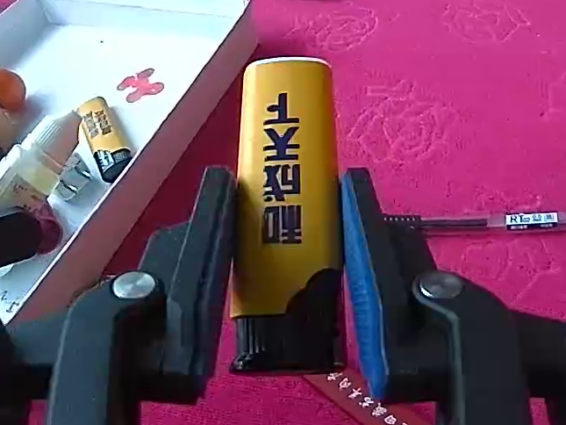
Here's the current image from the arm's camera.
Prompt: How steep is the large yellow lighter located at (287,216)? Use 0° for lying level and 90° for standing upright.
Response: 14 degrees

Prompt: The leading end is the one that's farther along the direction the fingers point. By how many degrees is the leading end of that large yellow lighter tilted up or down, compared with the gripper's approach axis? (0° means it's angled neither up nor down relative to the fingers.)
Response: 36 degrees up

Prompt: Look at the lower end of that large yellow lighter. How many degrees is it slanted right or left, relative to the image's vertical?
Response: 1 degree right

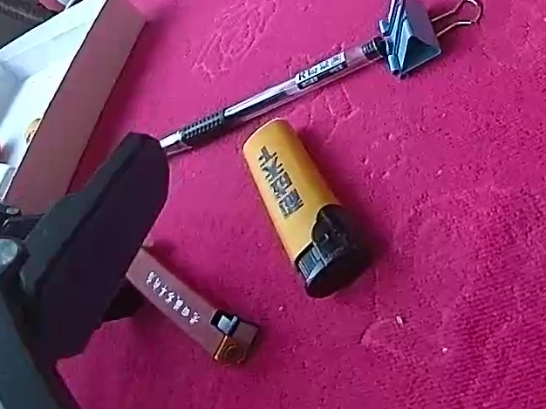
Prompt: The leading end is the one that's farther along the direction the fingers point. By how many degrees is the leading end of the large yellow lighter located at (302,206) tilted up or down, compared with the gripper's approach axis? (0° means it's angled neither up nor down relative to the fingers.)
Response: 7 degrees up

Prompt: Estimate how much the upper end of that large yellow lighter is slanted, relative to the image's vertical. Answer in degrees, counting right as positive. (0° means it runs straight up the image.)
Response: -25

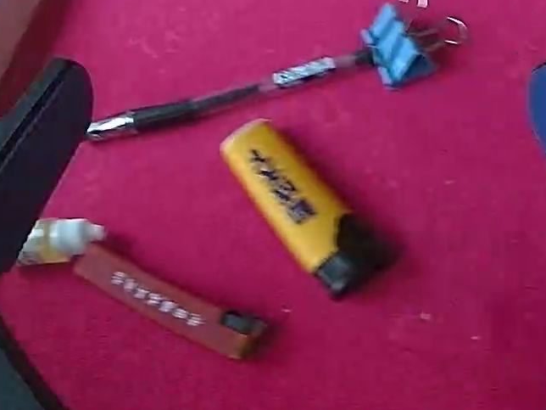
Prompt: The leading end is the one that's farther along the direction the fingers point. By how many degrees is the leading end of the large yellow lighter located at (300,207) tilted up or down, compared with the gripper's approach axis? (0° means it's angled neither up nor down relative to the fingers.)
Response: 7 degrees up

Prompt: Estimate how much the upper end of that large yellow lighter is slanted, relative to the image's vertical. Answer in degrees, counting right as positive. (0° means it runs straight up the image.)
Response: -39

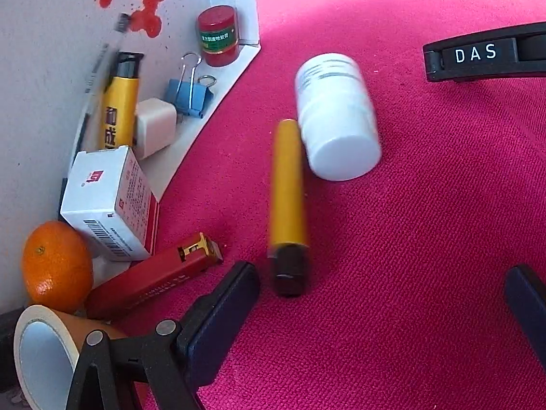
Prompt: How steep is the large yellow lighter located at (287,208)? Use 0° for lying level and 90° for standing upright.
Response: 1 degree

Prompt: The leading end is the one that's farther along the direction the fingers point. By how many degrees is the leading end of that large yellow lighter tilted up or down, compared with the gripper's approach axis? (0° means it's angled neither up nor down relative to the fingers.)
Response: 38 degrees up

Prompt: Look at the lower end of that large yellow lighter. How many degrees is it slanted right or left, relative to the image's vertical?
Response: 0 degrees

